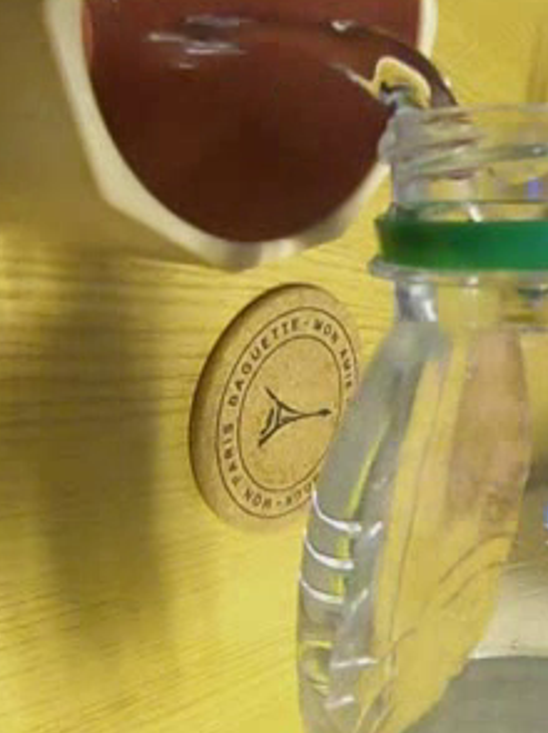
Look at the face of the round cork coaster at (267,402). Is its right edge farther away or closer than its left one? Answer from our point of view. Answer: farther away
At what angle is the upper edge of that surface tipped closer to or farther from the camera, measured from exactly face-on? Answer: closer by 7 degrees
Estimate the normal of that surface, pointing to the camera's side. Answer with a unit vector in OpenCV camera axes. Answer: [0.74, 0.06, -0.67]
